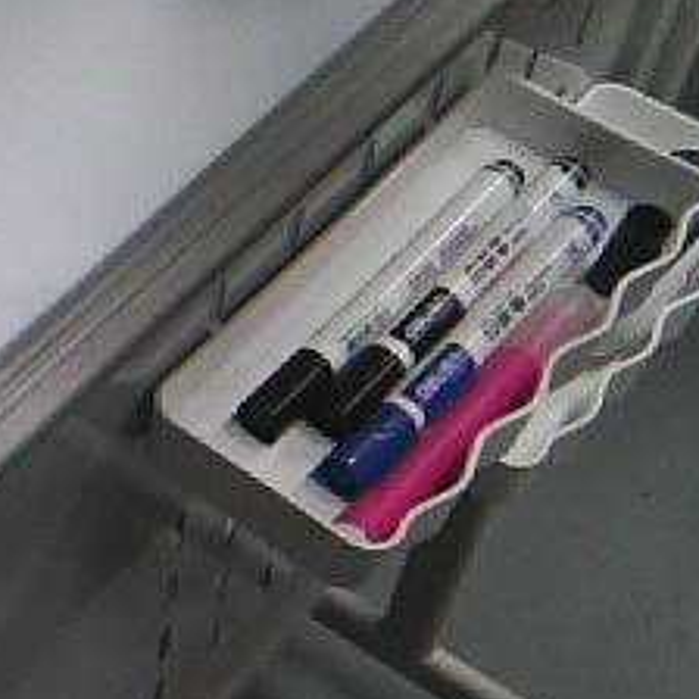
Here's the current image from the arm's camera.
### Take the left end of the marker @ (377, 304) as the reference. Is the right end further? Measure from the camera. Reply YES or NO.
YES

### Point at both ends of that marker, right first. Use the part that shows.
(517, 165) and (248, 432)

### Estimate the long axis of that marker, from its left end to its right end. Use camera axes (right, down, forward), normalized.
[0.54, -0.58, 0.61]

